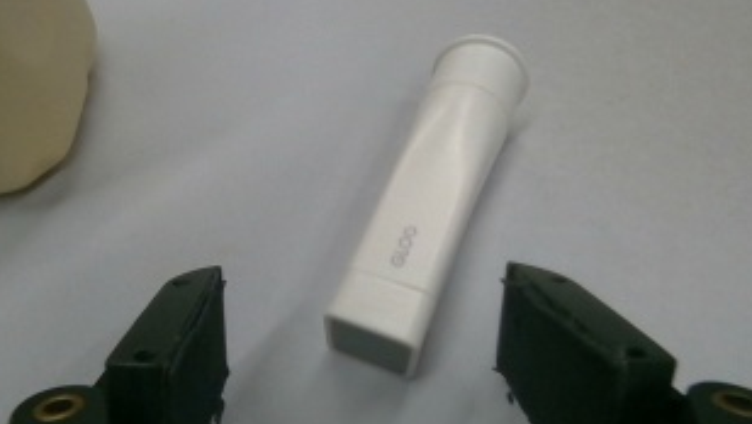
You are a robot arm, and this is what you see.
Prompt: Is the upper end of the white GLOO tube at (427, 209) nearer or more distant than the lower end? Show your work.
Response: Ends: upper (498, 39); lower (363, 361)
Axis, lower to upper (right, down, forward): [0.35, -0.74, 0.57]
Result: More distant.

